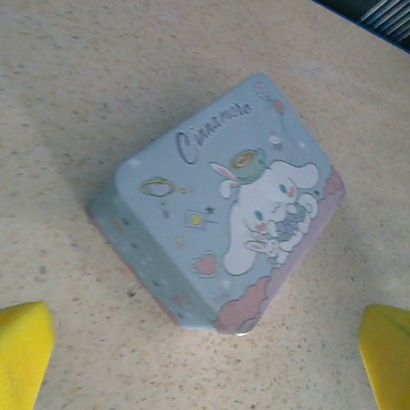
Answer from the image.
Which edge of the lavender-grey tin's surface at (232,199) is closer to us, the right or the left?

Left.

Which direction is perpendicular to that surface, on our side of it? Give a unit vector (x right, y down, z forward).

[0.51, -0.26, -0.82]

